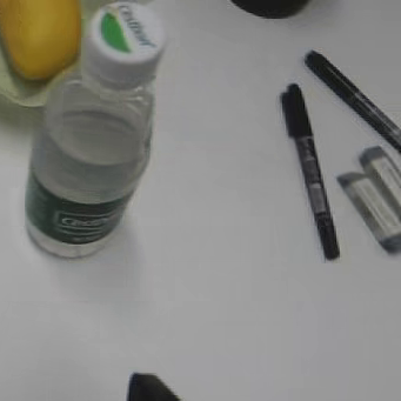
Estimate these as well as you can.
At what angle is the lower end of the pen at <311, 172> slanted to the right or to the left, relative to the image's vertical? 14° to the right
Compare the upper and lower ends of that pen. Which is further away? the upper end
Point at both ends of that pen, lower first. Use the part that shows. <333, 259> and <289, 85>
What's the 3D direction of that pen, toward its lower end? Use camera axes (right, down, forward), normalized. (0.16, 0.89, -0.43)
